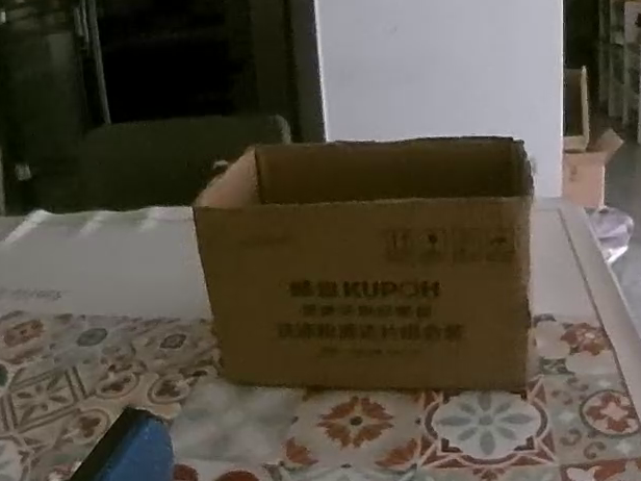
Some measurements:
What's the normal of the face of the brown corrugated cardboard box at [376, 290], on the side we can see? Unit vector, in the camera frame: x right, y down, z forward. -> (-0.23, 0.43, -0.87)
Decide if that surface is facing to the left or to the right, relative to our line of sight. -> Left
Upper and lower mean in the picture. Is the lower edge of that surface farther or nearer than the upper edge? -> Farther
